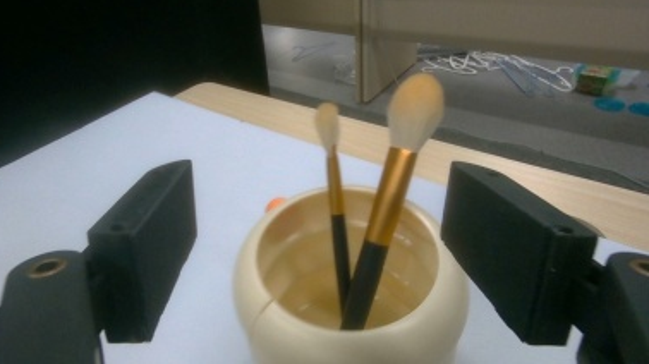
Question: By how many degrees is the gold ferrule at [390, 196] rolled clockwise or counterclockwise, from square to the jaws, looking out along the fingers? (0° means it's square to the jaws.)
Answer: clockwise by 15°

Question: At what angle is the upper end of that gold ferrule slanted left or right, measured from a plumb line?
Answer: right by 13°

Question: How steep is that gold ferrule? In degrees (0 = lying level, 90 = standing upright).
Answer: 55°

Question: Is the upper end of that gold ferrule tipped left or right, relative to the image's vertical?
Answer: right

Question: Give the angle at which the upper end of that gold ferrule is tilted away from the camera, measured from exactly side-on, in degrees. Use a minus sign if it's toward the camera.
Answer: -7

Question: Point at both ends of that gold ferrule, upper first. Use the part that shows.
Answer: [404, 149] and [376, 243]

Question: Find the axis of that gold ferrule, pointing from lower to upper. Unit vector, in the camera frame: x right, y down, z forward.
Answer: [0.27, -0.95, -0.14]

